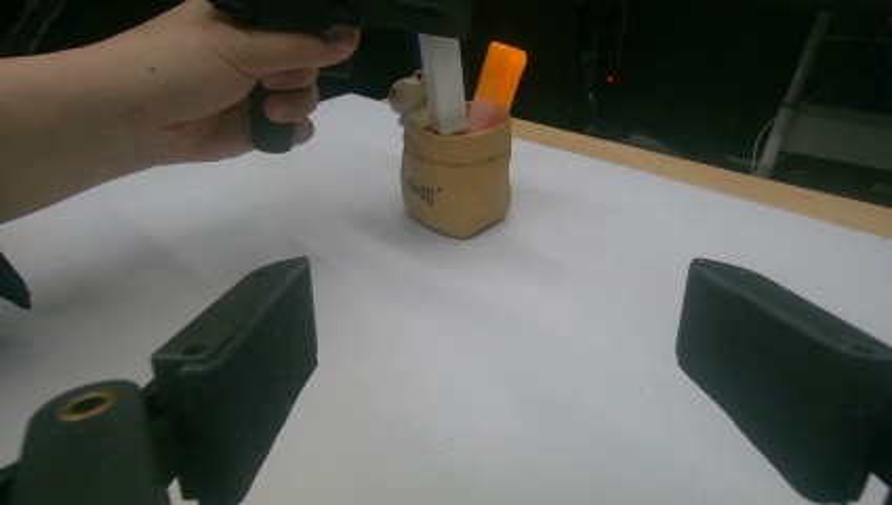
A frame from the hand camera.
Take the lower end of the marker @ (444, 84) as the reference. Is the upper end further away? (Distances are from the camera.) no
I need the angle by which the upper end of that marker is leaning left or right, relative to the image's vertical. 8° left
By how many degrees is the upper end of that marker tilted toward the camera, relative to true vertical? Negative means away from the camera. -5
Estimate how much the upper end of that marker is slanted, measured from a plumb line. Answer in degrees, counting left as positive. 7
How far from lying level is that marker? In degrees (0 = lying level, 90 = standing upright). 82°
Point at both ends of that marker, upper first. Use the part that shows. (436, 31) and (451, 132)
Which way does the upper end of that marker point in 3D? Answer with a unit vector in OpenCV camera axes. [-0.15, -0.86, -0.49]
